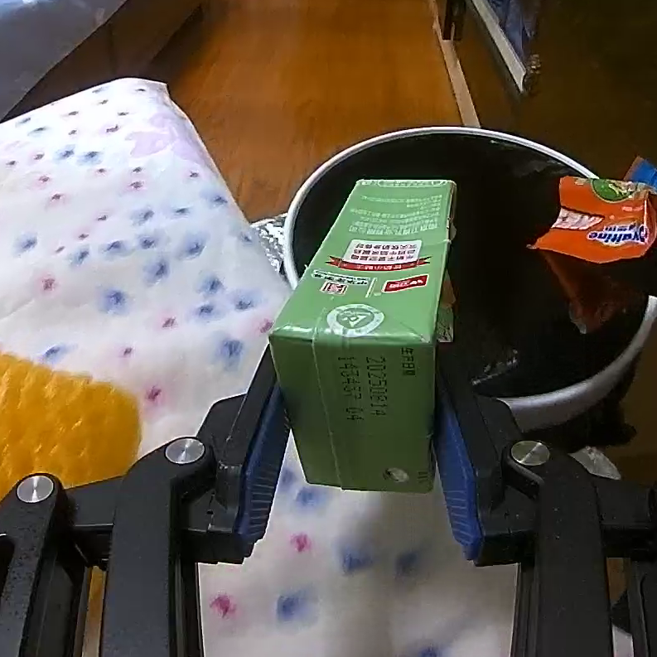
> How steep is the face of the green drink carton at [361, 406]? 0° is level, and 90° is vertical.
72°
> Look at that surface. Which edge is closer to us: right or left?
Right
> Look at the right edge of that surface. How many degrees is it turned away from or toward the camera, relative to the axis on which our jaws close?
Toward by 11°
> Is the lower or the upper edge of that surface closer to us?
Upper
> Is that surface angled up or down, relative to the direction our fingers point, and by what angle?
Down by 10°
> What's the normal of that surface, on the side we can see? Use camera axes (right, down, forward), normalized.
(-0.23, 0.58, -0.78)
